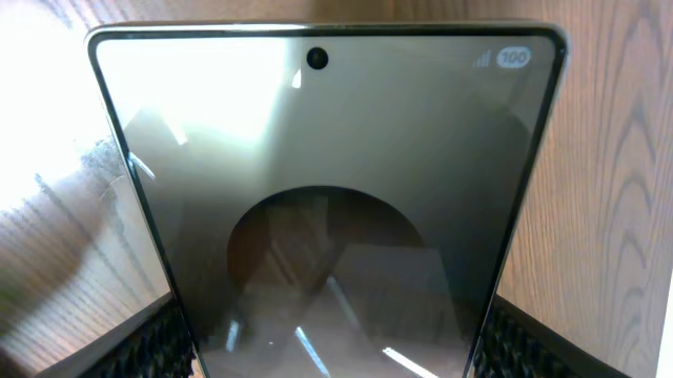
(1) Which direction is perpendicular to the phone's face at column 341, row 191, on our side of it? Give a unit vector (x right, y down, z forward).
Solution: [-0.04, 0.48, -0.88]
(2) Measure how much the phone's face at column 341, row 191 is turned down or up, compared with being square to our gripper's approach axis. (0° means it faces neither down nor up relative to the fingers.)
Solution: Down by 2°.
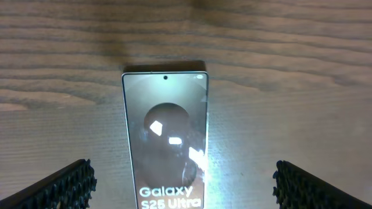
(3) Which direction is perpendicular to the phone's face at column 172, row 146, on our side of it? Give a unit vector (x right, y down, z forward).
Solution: [0.08, 0.31, -0.95]
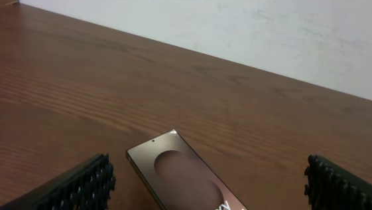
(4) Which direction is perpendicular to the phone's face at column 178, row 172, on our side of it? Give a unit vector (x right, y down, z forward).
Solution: [0.16, -0.77, -0.61]
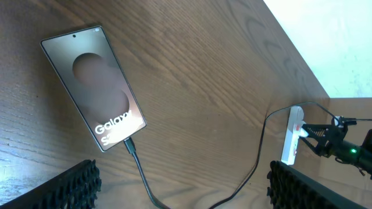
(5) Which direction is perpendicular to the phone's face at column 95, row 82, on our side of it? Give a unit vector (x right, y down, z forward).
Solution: [0.61, 0.03, -0.79]
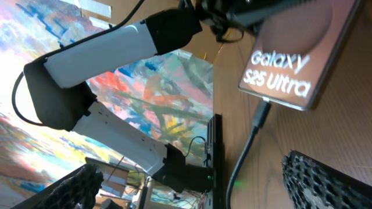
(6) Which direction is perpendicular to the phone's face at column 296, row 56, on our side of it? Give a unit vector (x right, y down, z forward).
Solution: [-0.86, -0.25, -0.44]
